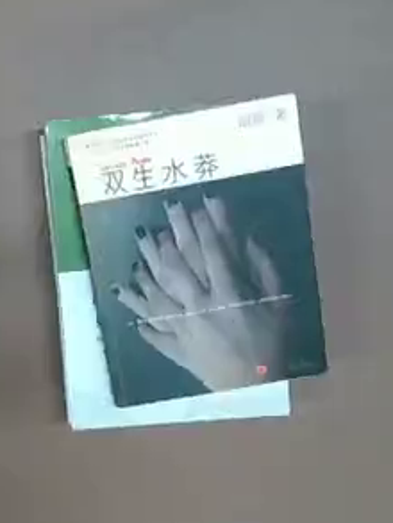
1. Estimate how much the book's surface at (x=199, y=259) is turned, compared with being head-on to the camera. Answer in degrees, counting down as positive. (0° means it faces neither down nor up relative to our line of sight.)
9
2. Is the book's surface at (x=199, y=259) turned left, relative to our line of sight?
No
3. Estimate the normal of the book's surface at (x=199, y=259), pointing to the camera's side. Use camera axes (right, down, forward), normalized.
(0.14, 0.16, -0.98)
